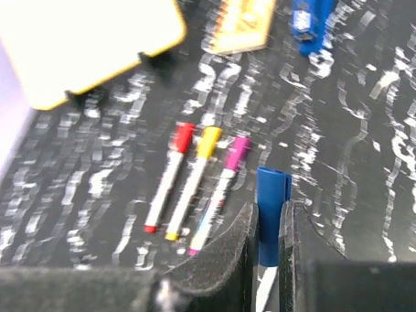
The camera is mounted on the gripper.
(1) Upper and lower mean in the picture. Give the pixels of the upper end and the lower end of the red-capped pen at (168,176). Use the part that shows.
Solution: (189,123) and (147,232)
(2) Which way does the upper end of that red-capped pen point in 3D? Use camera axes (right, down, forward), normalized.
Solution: x=0.32, y=-0.91, z=0.28
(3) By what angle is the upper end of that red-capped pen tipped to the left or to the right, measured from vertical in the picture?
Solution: right by 21°
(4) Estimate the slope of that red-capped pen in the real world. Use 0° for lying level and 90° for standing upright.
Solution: 0°
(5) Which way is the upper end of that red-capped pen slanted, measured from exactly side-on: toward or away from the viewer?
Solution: away
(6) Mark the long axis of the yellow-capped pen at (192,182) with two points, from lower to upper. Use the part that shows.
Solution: (169,240) and (215,126)
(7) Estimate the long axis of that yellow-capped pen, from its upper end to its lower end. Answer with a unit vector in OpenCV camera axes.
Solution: x=-0.35, y=0.90, z=-0.27
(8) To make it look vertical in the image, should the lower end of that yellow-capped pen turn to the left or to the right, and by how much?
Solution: turn it right by 22°
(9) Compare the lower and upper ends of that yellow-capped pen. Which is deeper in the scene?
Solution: upper
